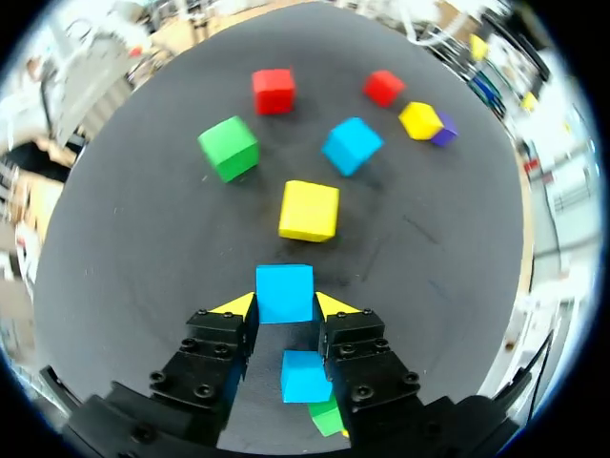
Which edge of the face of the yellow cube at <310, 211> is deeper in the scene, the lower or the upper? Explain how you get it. Normal (right, down, forward): [0.15, -0.16, -0.98]
Result: The upper edge.
